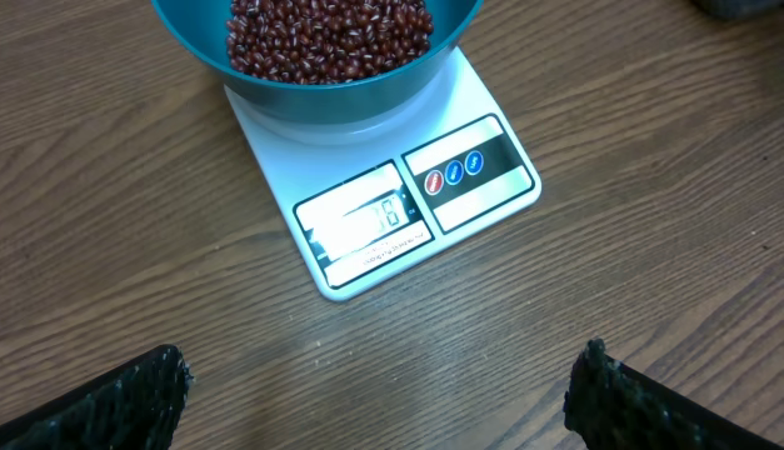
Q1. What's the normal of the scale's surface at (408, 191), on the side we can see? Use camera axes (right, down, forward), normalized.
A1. (0.07, -0.20, -0.98)

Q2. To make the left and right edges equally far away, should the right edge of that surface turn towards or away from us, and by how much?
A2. Turn it 7° towards us.

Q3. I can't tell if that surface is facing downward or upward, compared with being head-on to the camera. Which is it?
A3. Up.

